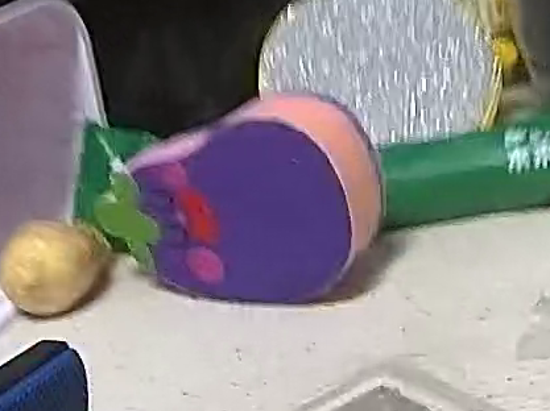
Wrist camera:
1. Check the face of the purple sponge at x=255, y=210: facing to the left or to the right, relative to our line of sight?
Left.
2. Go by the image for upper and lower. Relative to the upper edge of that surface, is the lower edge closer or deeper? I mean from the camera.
Deeper.
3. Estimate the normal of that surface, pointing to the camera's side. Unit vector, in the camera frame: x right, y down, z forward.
(-0.48, 0.41, -0.78)
